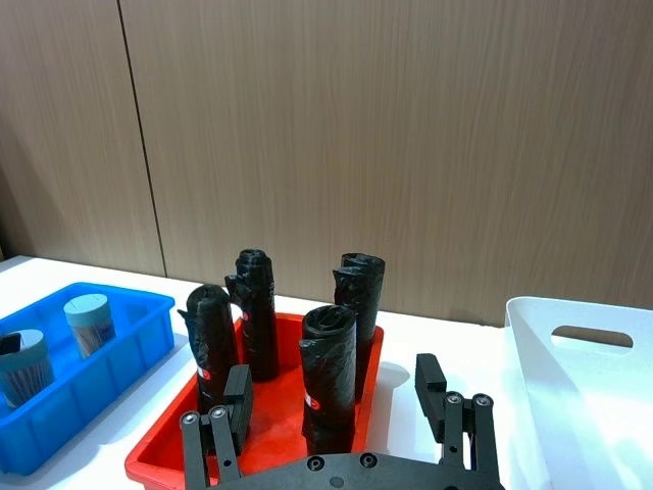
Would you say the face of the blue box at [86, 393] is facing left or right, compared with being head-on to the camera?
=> Right.
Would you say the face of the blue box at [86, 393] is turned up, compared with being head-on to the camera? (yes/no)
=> No.
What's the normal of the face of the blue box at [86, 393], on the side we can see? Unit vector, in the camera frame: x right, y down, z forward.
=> x=0.95, y=0.18, z=-0.24
